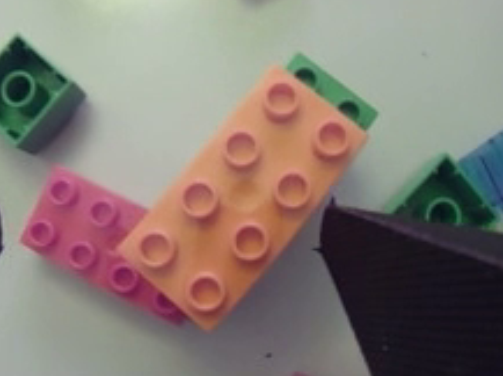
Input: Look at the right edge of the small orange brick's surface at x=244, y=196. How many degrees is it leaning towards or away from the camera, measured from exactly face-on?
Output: 3° away.
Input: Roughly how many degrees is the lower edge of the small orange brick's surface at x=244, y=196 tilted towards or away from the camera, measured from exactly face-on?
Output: 3° towards.
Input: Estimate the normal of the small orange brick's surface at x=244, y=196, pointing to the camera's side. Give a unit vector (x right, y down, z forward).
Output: (0.06, -0.06, -1.00)
